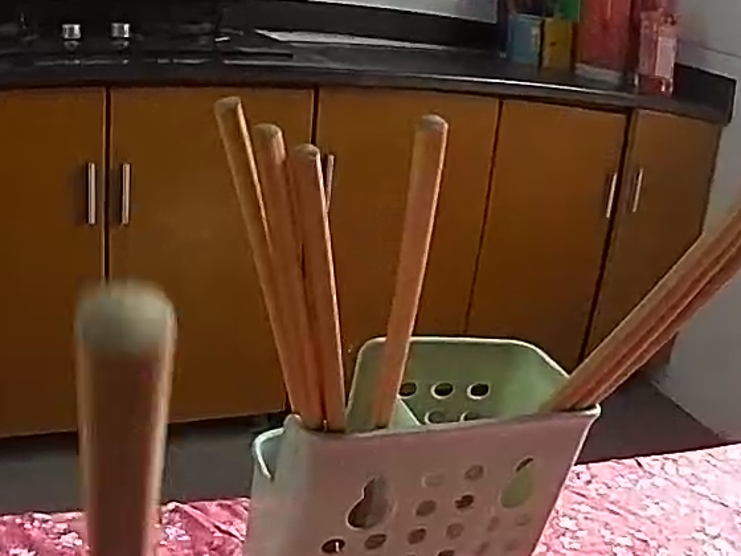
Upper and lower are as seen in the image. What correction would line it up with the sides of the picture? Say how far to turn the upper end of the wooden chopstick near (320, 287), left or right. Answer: turn it right by 8 degrees
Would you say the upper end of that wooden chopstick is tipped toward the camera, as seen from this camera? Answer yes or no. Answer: yes
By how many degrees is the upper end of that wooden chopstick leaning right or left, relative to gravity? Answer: left by 12 degrees
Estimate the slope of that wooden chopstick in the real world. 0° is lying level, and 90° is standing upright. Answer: 61 degrees
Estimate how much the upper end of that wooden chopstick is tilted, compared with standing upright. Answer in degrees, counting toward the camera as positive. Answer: 27
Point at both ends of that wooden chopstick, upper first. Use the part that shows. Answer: (297, 144) and (337, 431)
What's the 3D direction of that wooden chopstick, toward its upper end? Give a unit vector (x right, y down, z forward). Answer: x=-0.04, y=-0.69, z=-0.72
